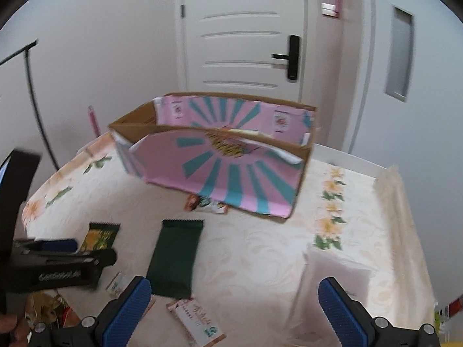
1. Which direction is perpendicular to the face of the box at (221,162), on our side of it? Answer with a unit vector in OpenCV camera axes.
x=-0.40, y=0.54, z=-0.74
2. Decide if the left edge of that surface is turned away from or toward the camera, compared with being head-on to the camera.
away from the camera
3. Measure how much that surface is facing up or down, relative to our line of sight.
34° down
